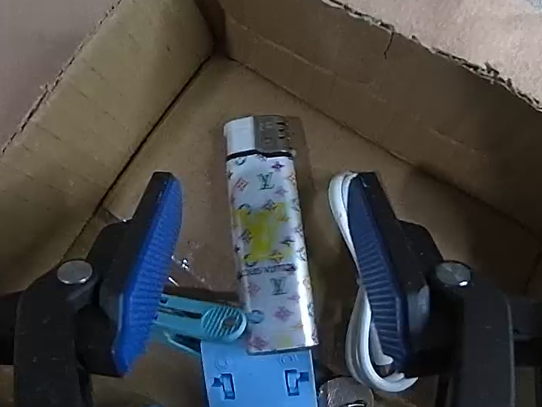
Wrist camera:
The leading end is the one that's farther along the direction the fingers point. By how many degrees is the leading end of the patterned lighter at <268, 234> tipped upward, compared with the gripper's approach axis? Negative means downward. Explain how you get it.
Ends: upper <252, 116>; lower <284, 350>
Axis, lower to upper (right, down, forward): [-0.13, -0.95, 0.27]
Fingers: [-0.02, -0.53, 0.85]
Result: 42

